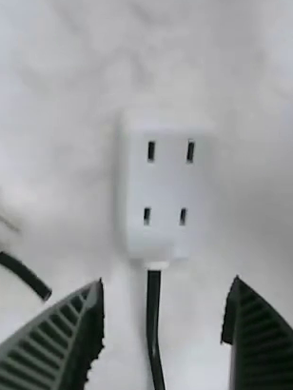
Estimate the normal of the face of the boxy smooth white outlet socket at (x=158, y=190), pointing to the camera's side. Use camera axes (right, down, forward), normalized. [0.08, 0.42, -0.90]
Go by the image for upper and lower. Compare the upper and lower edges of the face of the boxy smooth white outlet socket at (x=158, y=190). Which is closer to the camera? the upper edge
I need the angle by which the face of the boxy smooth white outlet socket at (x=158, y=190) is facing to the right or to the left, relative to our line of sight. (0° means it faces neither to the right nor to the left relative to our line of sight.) to the right by 7 degrees
